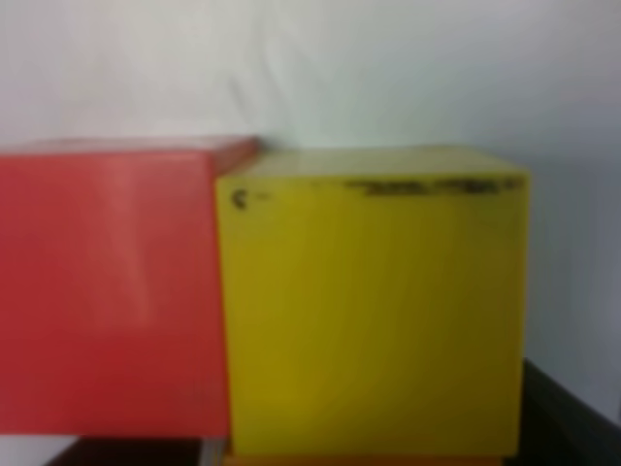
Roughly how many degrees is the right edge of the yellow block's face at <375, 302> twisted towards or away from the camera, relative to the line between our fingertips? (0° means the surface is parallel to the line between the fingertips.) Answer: 3° towards
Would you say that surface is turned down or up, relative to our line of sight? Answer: down
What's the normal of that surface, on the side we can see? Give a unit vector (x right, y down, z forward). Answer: x=-0.03, y=0.21, z=-0.98
